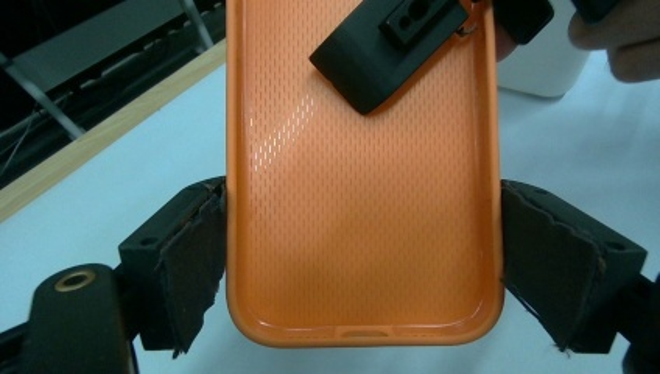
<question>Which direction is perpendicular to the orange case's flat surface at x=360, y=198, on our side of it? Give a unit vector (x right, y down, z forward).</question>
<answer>[-0.01, -0.11, -0.99]</answer>
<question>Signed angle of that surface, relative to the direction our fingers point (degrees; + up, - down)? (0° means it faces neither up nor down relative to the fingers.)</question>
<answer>24</answer>
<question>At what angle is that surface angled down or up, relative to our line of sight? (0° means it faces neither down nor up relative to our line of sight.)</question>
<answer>4 degrees up</answer>
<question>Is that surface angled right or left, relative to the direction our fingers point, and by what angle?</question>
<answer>1 degree left</answer>
